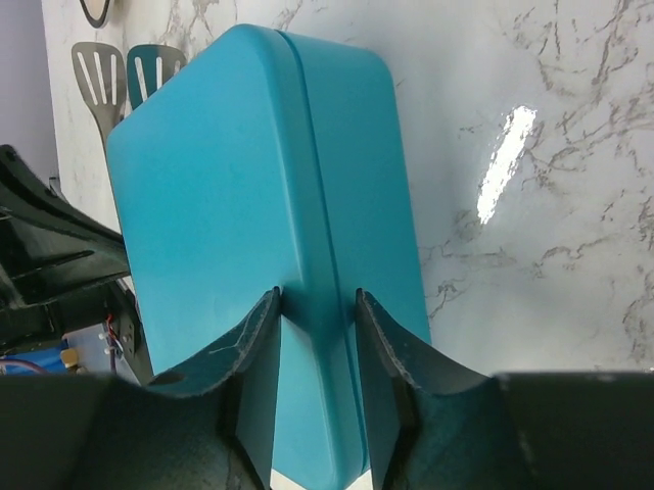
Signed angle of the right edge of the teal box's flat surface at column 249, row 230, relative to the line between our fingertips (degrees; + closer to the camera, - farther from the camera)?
45

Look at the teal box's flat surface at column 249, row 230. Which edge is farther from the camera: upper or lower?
The lower edge

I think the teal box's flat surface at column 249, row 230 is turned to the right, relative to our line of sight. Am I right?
No

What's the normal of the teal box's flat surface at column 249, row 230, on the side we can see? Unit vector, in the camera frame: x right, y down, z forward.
x=-0.70, y=0.19, z=-0.69

